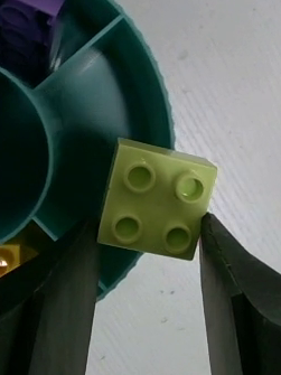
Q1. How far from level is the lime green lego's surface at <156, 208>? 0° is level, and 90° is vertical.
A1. 4 deg

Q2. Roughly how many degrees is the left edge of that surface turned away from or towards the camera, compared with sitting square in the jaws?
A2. towards by 7 deg

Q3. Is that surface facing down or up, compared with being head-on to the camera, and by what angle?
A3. down by 13 deg

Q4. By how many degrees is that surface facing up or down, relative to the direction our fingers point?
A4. up by 42 deg

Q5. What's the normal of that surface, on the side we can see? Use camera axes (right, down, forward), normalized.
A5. x=0.06, y=0.17, z=-0.98

